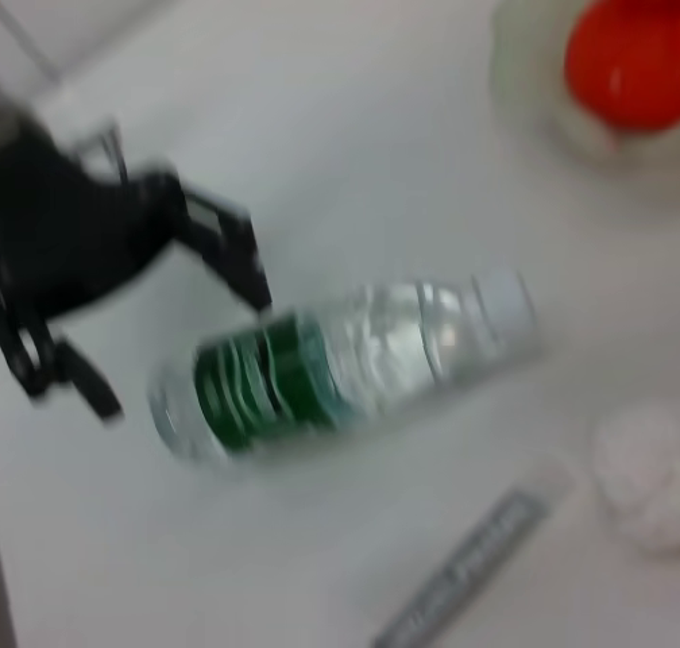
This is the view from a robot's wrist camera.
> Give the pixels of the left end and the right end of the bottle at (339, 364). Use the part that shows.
(155, 423) and (531, 303)
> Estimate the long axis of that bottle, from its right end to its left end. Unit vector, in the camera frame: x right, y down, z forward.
(-0.95, 0.31, 0.07)
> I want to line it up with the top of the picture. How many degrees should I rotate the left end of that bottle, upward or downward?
Turn it up by 18°.
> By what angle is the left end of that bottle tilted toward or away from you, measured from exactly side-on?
Away by 5°.
